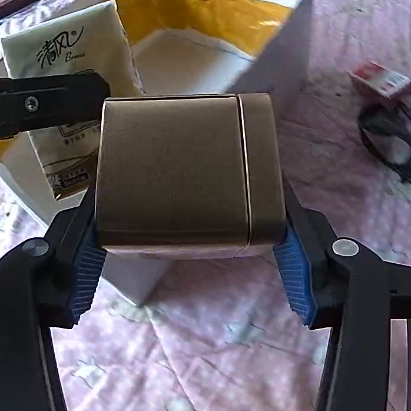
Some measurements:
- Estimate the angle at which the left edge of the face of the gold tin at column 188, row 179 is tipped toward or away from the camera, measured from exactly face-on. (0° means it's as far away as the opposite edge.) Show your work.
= Normal (right, down, forward): [-0.03, -0.17, -0.99]
Result: 4° away.
